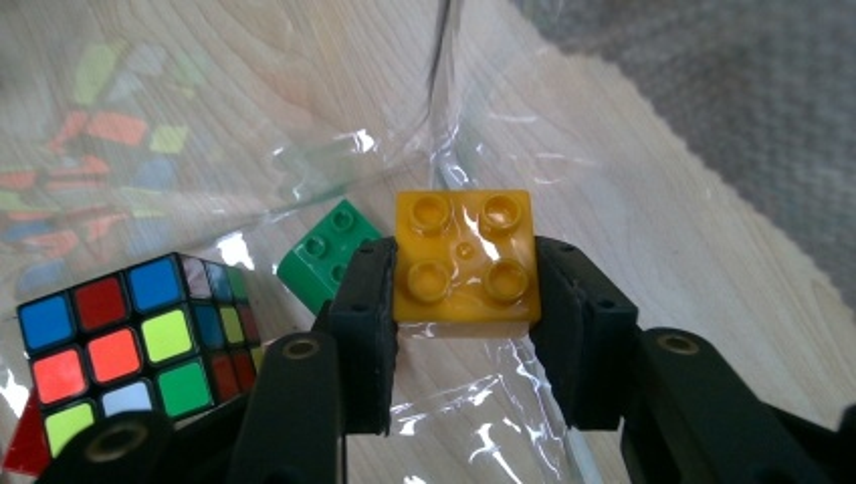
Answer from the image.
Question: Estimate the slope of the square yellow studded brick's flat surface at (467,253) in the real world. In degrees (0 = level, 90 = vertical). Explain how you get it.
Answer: Normal (right, down, forward): (-0.07, -0.37, -0.93)
Up: (0.03, -0.16, -0.99)
Result: 14°.

